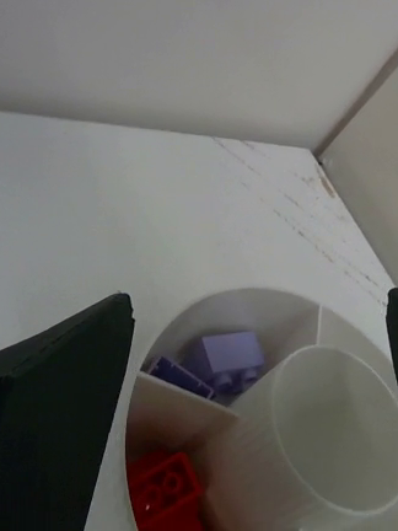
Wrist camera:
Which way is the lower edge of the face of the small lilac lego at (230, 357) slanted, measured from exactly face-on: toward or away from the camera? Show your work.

Normal (right, down, forward): x=0.66, y=-0.27, z=-0.70
Result: toward the camera

